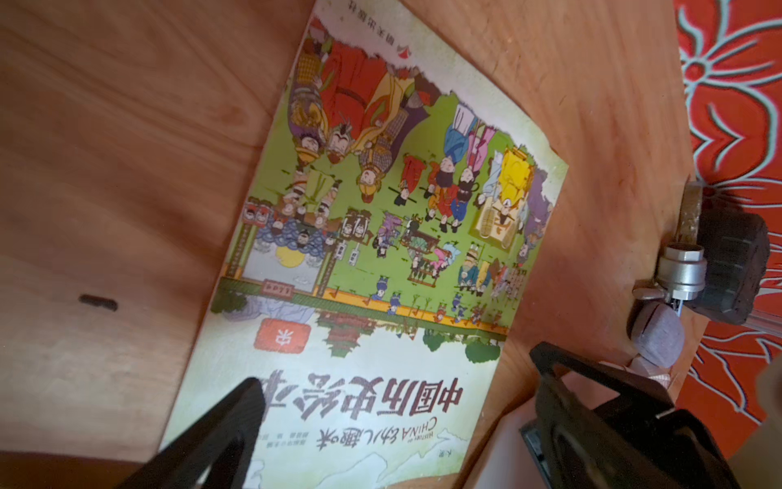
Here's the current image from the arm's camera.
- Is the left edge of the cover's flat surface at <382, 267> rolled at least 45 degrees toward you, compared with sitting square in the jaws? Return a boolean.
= false
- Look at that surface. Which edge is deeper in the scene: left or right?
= right
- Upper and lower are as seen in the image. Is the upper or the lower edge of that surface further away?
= lower
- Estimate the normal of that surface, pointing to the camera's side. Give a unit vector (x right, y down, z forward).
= (0.47, 0.23, -0.85)
